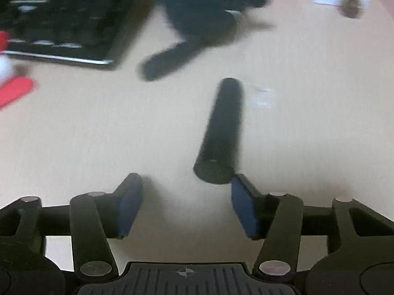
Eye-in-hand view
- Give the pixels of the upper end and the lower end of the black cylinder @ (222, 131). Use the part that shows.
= (234, 78) and (210, 183)
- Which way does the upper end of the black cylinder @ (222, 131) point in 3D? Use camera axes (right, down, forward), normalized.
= [0.22, -0.74, 0.64]
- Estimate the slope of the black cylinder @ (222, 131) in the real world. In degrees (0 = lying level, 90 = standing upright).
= 6°.
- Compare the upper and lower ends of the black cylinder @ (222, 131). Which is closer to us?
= Lower.
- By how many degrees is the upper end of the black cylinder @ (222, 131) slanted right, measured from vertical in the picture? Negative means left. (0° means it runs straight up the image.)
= 13
